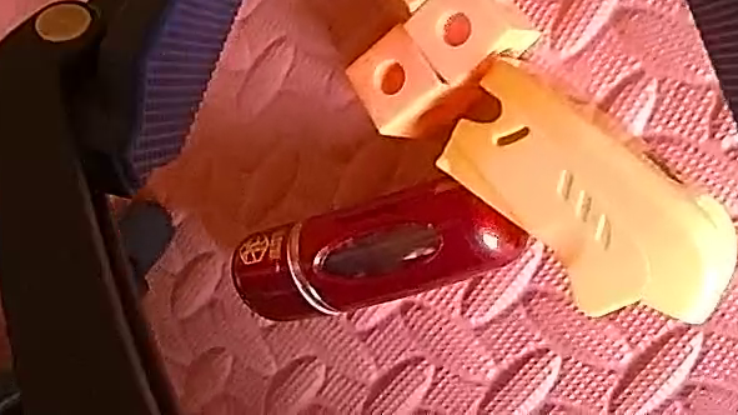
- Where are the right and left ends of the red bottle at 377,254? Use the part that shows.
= 516,207 and 234,290
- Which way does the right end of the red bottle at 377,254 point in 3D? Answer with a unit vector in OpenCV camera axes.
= [0.83, -0.32, -0.46]
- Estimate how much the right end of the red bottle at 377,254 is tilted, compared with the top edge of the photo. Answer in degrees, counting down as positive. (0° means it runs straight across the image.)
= -16
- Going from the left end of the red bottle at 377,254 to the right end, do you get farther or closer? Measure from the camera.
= closer
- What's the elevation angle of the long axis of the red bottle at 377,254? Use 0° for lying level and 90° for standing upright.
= 4 deg
